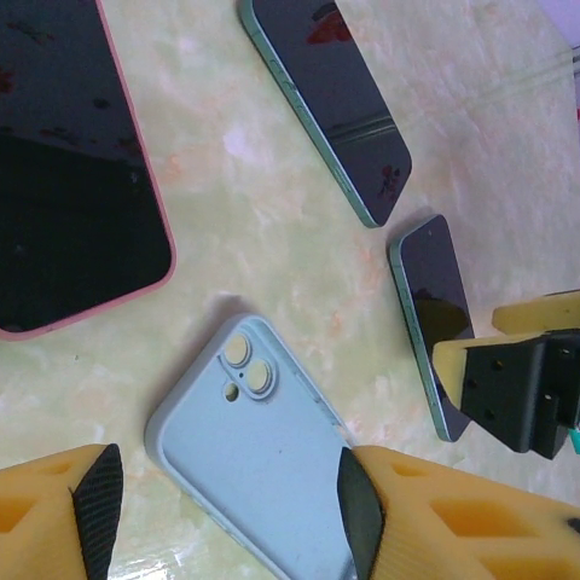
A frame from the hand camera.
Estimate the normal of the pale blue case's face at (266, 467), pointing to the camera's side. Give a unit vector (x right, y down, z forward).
[0.74, -0.07, -0.67]
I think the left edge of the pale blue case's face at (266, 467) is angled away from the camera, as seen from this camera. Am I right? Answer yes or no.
No
